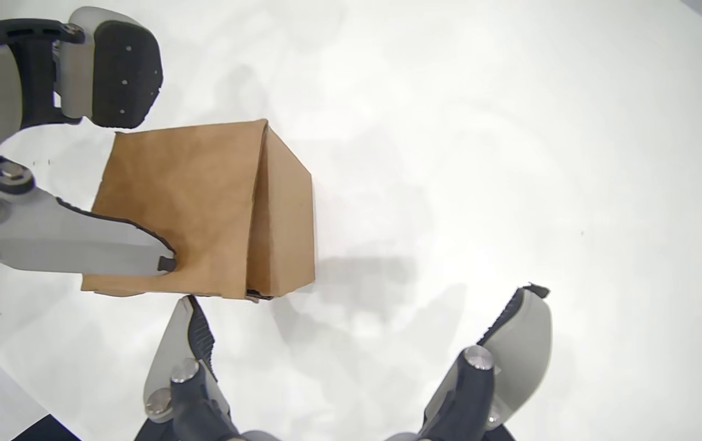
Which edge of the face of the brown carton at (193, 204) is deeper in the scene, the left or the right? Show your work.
Normal (right, down, forward): x=-0.09, y=-0.36, z=-0.93
Result: left
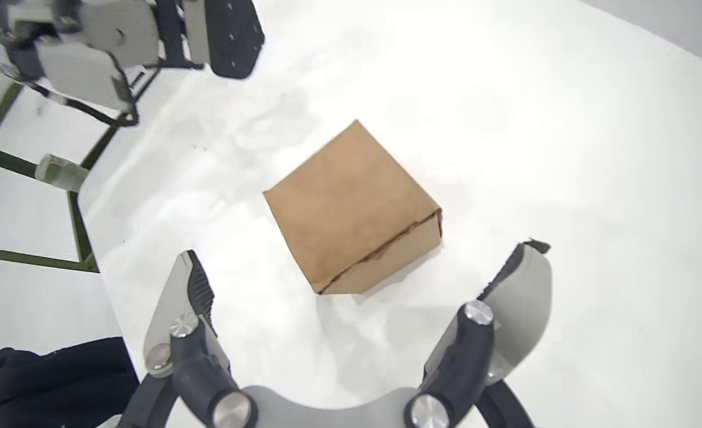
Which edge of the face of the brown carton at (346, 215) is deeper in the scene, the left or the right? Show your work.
Normal (right, down, forward): x=-0.33, y=-0.28, z=-0.90
Result: left
